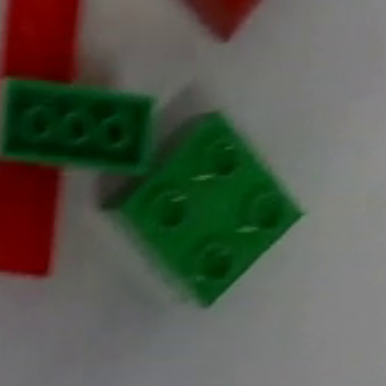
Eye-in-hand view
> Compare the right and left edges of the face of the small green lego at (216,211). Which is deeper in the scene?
Right.
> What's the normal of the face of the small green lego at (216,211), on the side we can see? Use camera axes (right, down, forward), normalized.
(0.34, 0.01, -0.94)
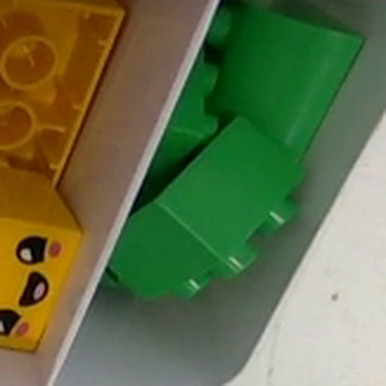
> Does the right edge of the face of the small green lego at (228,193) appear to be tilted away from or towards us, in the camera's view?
Away.
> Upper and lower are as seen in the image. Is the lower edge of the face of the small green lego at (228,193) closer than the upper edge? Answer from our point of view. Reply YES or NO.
YES
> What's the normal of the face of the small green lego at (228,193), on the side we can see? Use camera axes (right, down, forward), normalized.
(0.50, -0.31, -0.81)
